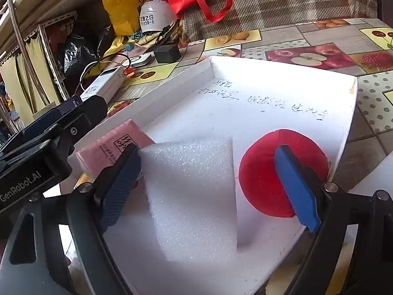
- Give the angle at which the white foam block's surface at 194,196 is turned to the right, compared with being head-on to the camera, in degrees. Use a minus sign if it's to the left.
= -11
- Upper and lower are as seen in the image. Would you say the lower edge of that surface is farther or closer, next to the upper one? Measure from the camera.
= farther
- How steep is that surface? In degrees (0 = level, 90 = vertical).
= 55 degrees
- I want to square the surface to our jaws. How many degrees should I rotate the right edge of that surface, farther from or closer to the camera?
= turn it 6 degrees farther from the camera
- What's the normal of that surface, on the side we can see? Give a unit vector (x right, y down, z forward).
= x=-0.16, y=0.20, z=-0.97
